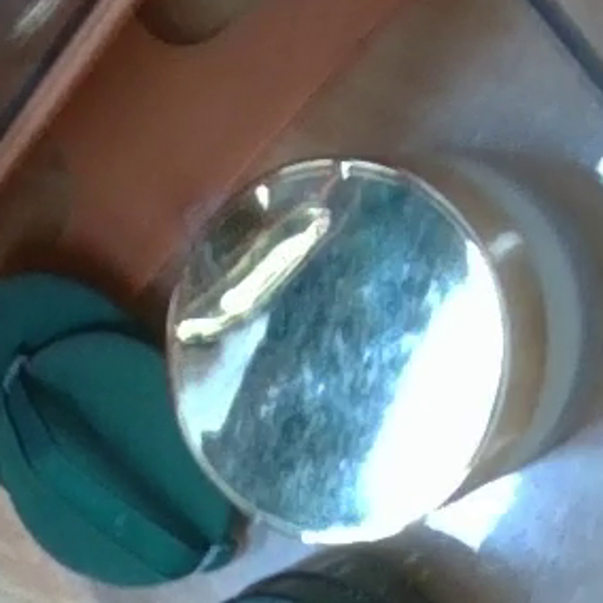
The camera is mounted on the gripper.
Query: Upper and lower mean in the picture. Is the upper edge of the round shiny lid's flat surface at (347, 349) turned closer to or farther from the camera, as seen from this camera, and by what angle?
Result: Closer to the camera by 3 degrees
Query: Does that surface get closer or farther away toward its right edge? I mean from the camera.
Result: Closer
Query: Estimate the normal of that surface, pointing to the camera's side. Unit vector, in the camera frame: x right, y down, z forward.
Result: x=-0.45, y=0.03, z=-0.89
